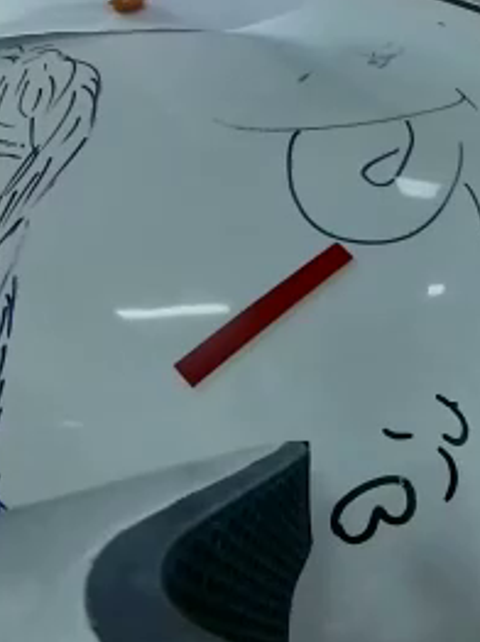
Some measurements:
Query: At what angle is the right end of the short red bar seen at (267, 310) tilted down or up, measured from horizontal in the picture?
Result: Up by 38 deg
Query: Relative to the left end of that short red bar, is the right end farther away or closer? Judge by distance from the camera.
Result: Farther away
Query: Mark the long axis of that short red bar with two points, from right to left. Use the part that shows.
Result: (347, 248) and (183, 376)
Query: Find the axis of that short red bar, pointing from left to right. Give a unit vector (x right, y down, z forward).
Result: (0.77, -0.60, 0.19)
